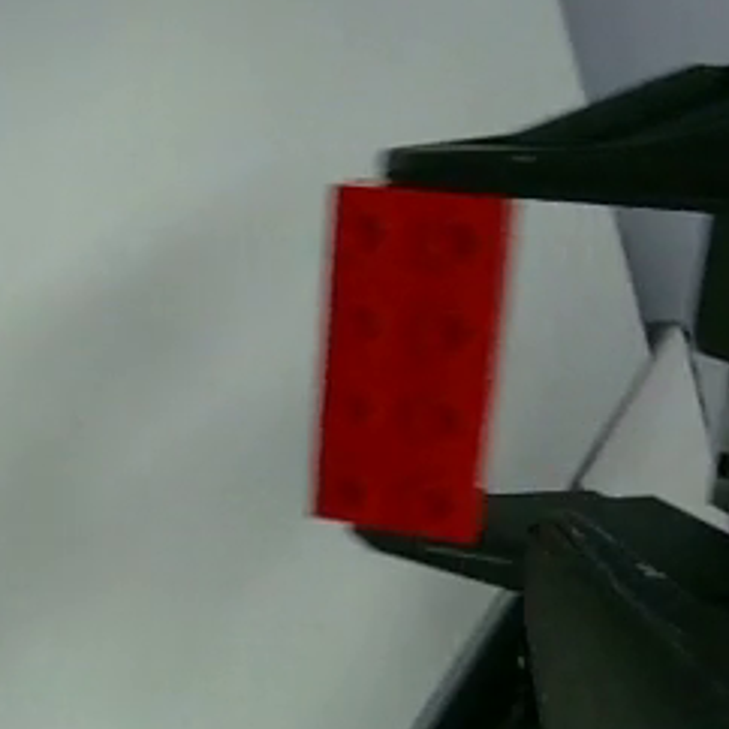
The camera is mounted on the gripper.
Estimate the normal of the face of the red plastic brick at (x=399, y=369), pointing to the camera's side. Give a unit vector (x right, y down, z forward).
(-0.11, 0.21, -0.97)
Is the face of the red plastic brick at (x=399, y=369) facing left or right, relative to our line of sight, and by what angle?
5 degrees left
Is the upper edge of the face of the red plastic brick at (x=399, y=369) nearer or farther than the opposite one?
Nearer
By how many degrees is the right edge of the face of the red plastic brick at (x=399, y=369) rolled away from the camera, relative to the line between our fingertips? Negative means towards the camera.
-10
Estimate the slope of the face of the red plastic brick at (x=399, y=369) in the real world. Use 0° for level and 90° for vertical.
62 degrees
